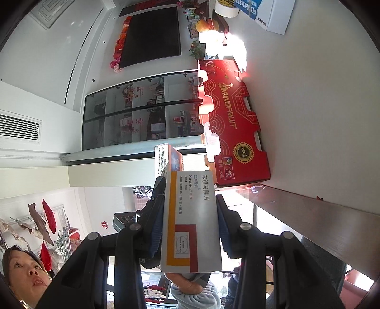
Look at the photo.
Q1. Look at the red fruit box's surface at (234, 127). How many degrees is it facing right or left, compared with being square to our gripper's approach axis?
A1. 0°

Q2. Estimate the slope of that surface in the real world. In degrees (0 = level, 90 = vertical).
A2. 86°

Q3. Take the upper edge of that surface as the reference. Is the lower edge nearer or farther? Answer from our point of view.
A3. Nearer

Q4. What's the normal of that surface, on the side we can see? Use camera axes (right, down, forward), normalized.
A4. [0.00, -0.30, -0.95]

